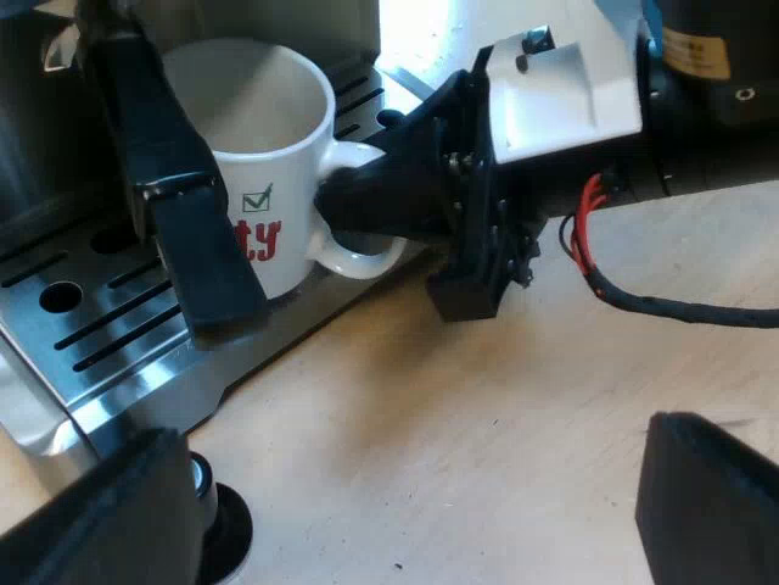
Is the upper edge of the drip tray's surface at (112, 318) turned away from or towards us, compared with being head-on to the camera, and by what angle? Away by 37°.
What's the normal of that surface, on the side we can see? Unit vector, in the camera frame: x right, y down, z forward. [0.10, -0.62, -0.78]
